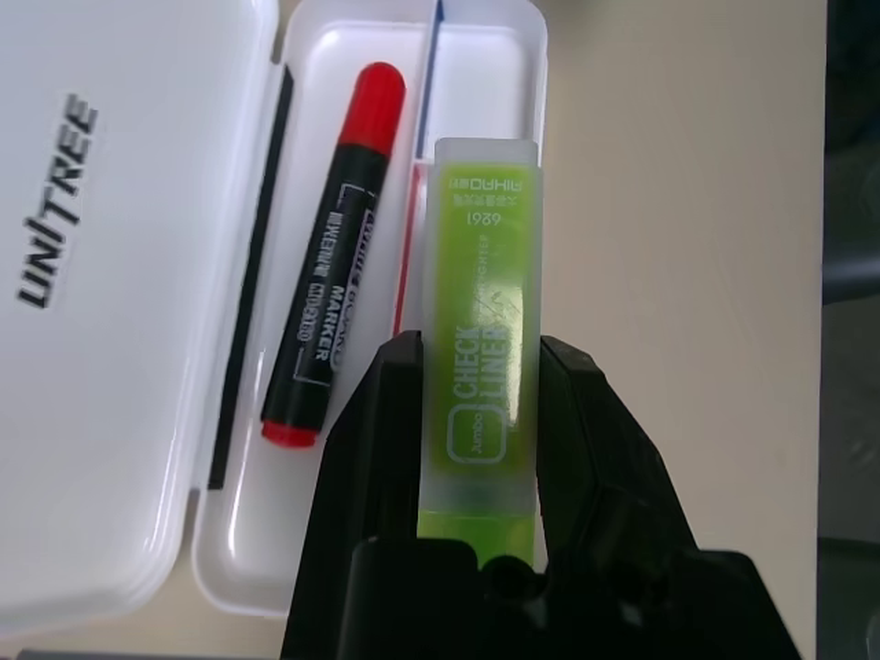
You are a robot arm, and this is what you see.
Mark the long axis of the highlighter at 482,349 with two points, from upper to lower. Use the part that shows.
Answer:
489,139 and 474,562
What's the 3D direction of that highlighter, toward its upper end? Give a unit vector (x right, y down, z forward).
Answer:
x=0.04, y=-1.00, z=0.08
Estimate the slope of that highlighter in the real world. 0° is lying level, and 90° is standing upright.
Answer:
7 deg.
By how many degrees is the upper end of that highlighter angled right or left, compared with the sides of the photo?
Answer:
2 deg right.
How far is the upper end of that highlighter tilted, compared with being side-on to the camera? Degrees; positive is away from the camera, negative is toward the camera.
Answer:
3
